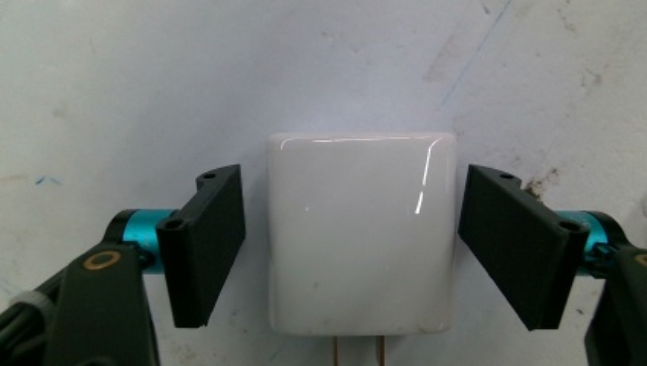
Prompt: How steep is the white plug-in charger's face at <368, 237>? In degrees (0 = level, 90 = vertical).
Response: 3 degrees

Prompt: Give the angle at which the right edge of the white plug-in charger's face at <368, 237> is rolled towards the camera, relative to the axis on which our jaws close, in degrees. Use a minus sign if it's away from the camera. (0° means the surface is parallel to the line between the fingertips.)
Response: 0

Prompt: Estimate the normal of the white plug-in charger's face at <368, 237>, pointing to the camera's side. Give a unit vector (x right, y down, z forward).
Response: [0.00, 0.01, -1.00]

